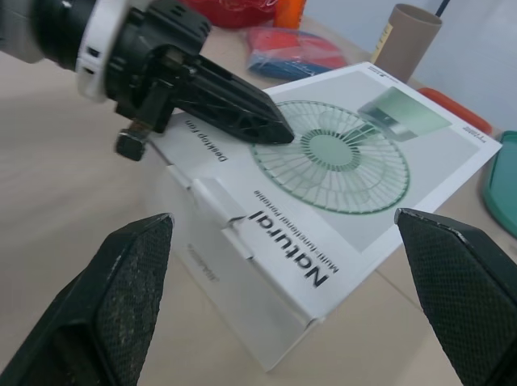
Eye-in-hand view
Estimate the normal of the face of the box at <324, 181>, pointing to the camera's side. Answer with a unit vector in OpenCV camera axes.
x=0.18, y=-0.65, z=-0.74
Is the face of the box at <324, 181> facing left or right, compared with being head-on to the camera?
right
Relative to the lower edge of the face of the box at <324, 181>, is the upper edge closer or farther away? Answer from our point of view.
farther away
